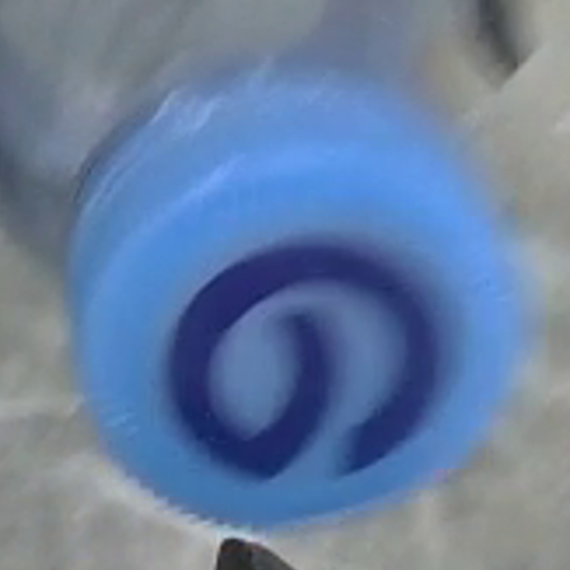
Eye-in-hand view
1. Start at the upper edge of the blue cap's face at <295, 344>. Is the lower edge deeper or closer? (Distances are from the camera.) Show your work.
Normal (right, down, forward): x=0.09, y=0.40, z=-0.91
Result: Deeper
